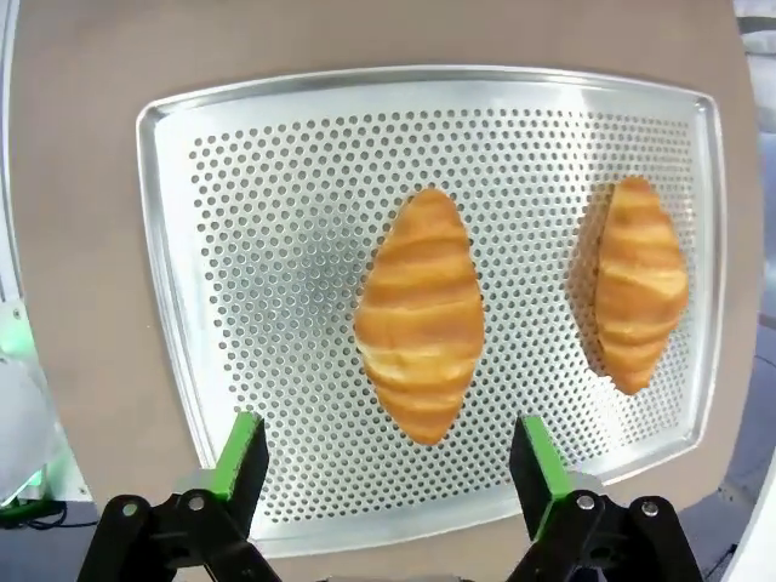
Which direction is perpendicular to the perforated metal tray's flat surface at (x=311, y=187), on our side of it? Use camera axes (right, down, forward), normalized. x=0.15, y=0.18, z=-0.97
